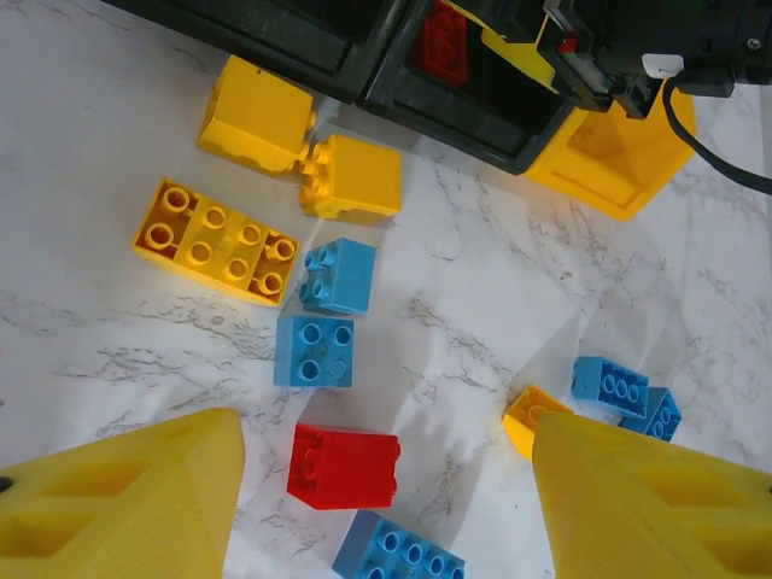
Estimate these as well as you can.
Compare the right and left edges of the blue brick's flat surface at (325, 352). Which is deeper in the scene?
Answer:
The right edge.
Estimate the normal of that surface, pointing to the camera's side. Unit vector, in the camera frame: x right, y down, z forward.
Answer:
(0.57, -0.11, -0.82)
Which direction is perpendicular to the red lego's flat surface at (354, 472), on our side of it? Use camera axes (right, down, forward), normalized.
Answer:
(0.54, -0.11, -0.83)
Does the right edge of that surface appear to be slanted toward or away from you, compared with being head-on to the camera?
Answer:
Away from me.
